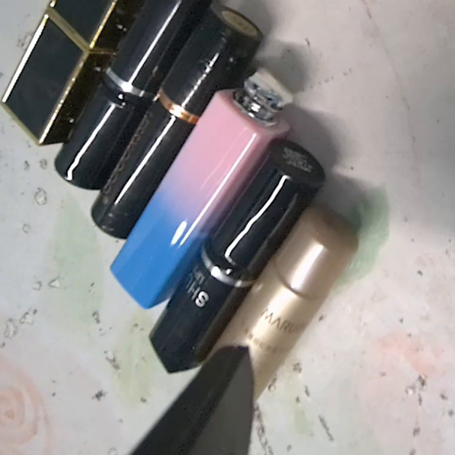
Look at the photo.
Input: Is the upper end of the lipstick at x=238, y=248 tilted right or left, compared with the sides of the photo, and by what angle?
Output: right by 34°
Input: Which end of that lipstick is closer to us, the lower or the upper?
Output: upper
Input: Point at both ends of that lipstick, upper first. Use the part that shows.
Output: x=304, y=150 and x=160, y=365
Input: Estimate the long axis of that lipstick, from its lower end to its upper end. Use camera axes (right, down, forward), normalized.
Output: [0.48, -0.70, -0.53]
